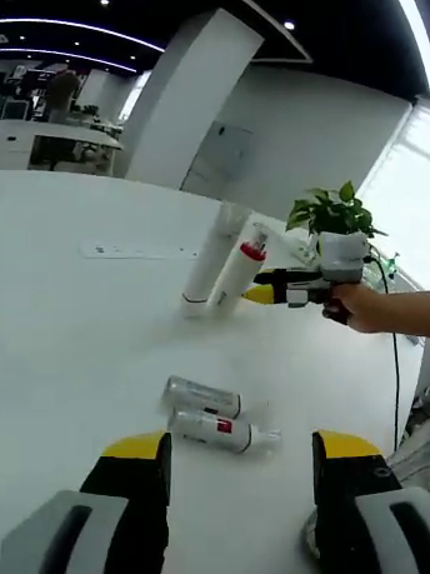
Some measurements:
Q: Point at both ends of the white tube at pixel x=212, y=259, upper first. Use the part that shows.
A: x=239, y=205 and x=186, y=314
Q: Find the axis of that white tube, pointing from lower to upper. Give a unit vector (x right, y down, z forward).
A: (0.41, -0.81, -0.42)
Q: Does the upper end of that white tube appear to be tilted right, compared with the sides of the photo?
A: yes
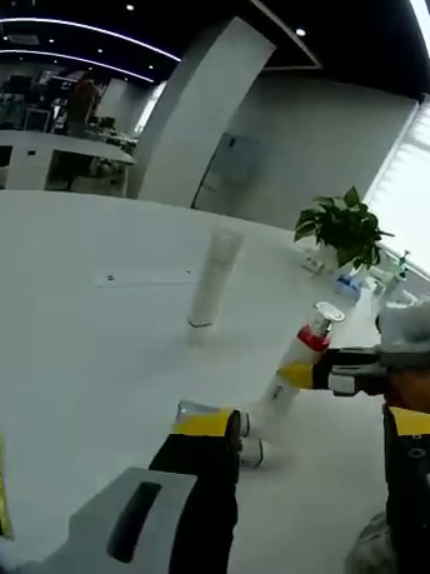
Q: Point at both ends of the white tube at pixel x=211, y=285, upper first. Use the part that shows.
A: x=232, y=229 and x=194, y=342
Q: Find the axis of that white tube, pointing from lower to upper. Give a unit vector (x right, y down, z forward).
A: (0.30, -0.86, -0.42)
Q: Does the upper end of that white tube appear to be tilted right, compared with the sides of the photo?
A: yes
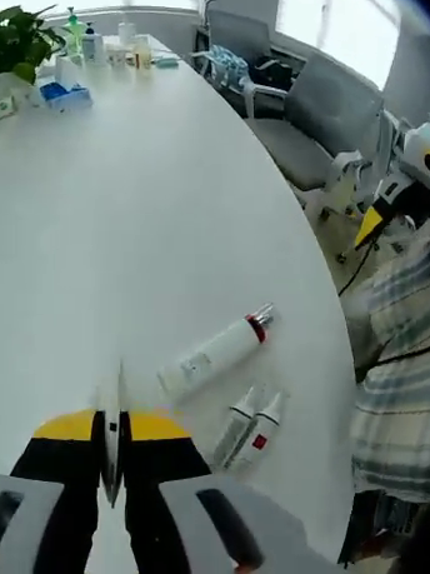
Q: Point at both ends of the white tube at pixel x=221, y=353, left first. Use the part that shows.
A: x=163, y=389 and x=276, y=312
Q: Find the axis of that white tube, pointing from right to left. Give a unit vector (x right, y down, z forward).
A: (-0.78, 0.47, -0.42)
